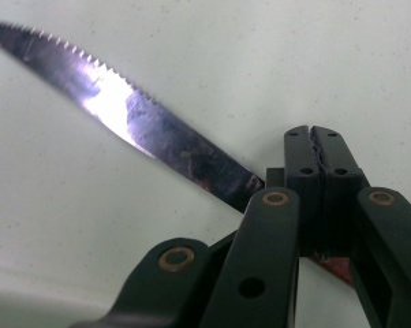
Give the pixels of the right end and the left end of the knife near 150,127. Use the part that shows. 253,198 and 0,22
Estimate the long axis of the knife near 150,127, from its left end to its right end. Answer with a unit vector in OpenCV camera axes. (0.81, 0.59, -0.04)
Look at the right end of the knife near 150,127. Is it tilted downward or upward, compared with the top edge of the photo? Downward
